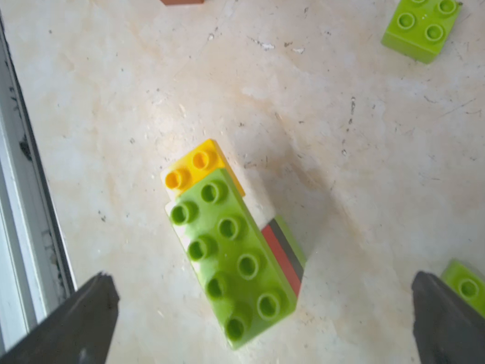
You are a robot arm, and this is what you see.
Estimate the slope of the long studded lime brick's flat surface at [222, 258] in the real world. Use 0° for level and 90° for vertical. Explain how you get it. Normal (right, down, forward): x=-0.20, y=-0.06, z=-0.98
Up: x=-0.28, y=0.05, z=-0.96
Result: 8 degrees
